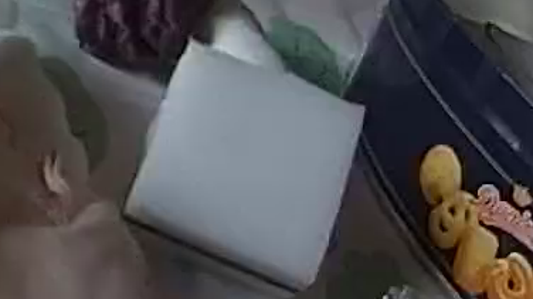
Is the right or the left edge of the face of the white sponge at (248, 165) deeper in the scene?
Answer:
the right edge
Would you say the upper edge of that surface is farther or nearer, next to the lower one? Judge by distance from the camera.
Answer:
farther
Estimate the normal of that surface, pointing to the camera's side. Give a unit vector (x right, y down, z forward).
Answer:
x=0.29, y=-0.31, z=-0.91
